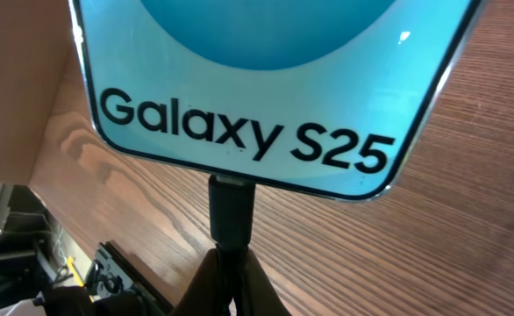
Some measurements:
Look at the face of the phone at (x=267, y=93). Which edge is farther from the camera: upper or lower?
Lower.
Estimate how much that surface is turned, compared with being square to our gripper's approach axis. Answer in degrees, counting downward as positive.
3
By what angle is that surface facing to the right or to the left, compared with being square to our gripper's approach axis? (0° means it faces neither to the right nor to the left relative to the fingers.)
Left by 11 degrees.
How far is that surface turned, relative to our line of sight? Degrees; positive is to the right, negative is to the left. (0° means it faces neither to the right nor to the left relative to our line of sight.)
-5
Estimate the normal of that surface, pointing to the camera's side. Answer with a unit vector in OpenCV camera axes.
(-0.12, 0.45, -0.88)
